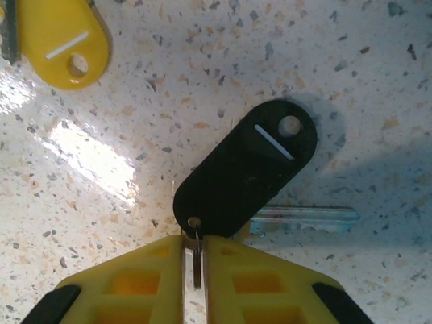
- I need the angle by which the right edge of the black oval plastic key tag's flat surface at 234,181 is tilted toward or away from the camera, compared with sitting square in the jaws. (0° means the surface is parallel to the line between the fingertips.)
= Toward by 7°
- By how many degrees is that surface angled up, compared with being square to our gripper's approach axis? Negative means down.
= 14
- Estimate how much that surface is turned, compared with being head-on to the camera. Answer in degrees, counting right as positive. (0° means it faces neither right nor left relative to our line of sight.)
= 0
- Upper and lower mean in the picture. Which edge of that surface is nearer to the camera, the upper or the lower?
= Upper
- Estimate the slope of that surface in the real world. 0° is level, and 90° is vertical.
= 3°
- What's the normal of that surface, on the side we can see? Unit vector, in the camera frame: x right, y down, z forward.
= (-0.05, 0.30, -0.95)
